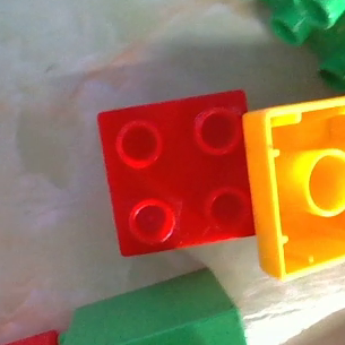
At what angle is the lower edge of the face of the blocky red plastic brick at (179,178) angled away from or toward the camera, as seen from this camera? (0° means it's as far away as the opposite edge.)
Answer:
away by 6 degrees
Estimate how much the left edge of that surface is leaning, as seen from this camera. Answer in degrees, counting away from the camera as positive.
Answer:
-5
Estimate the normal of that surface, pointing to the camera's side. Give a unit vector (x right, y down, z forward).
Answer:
[0.08, 0.09, -0.99]
